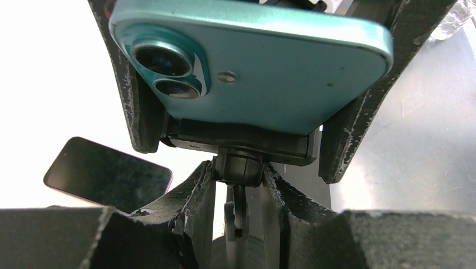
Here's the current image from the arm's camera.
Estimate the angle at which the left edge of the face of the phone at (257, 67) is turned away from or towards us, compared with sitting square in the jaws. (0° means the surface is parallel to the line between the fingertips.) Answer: away by 6°
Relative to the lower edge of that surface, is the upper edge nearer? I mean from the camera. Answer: yes
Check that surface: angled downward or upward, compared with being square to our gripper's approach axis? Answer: down
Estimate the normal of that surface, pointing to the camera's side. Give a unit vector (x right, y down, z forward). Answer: (-0.11, 0.94, -0.34)
